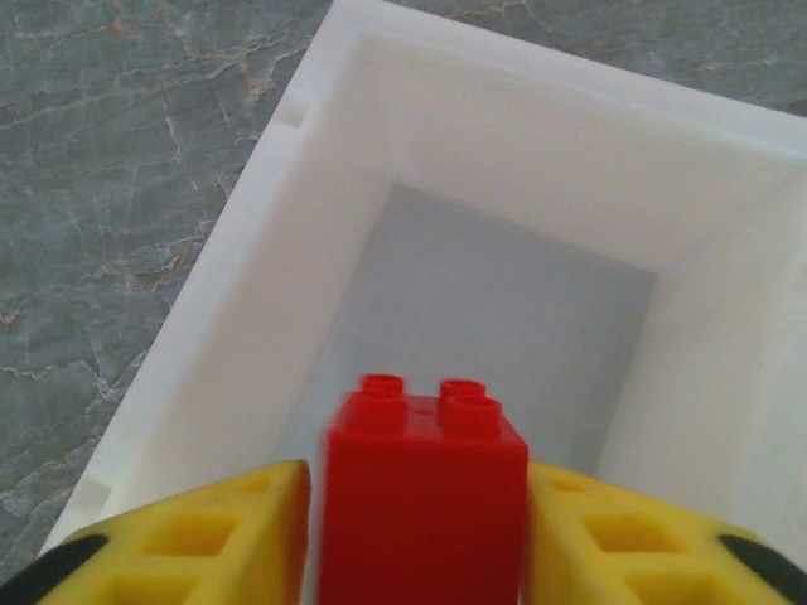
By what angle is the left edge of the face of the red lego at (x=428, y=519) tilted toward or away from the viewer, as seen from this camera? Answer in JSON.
{"direction": "toward", "degrees": 5}

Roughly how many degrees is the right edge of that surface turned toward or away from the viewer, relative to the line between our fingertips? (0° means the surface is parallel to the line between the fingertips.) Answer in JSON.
{"direction": "away", "degrees": 3}

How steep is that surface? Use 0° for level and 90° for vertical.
20°

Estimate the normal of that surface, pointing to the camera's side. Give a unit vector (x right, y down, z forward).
(0.04, 0.06, -1.00)

